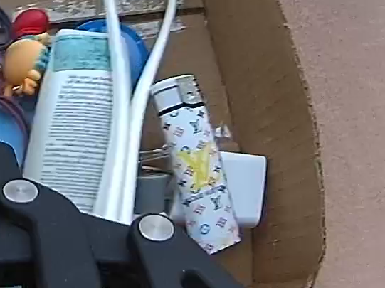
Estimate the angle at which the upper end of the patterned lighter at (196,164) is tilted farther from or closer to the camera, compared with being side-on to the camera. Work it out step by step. Ends: upper (169,77); lower (216,251)
Axis, lower to upper (right, down, forward): x=-0.33, y=-0.94, z=0.12
Result: Farther from the camera by 4°
